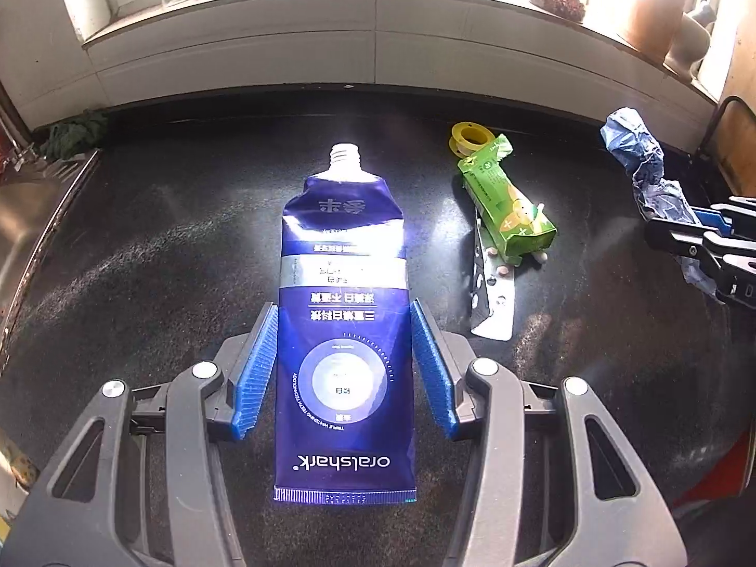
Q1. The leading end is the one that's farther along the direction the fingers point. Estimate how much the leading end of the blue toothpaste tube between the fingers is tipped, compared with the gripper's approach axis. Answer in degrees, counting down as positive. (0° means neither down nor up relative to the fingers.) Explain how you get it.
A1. Ends: upper [350, 144]; lower [341, 505]
Axis, lower to upper (right, down, forward): (-0.01, -0.97, 0.24)
Fingers: (-0.12, -0.43, 0.90)
Result: -51

